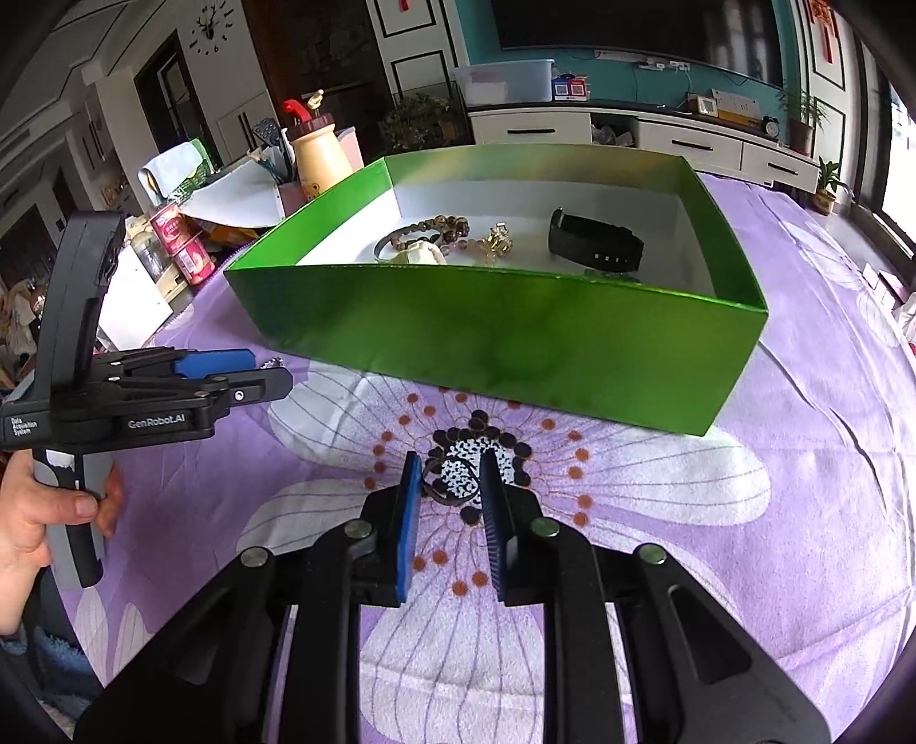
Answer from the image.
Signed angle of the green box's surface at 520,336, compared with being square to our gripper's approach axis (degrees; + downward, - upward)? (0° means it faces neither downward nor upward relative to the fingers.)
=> 39
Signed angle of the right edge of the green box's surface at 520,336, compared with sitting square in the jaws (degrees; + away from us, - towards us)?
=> -22
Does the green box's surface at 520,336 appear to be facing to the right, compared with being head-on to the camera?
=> No.
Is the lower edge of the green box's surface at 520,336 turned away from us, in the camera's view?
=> Yes.
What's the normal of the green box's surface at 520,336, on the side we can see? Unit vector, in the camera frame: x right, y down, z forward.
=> (-0.37, 0.75, -0.55)
